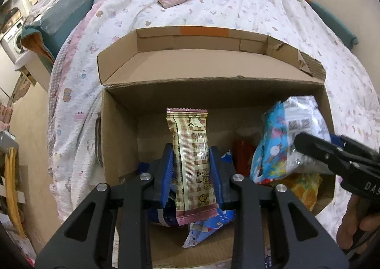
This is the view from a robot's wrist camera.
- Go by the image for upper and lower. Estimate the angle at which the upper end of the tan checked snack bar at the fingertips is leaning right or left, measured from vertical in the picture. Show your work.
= Ends: upper (187,106); lower (197,224)
Result: 5 deg left.
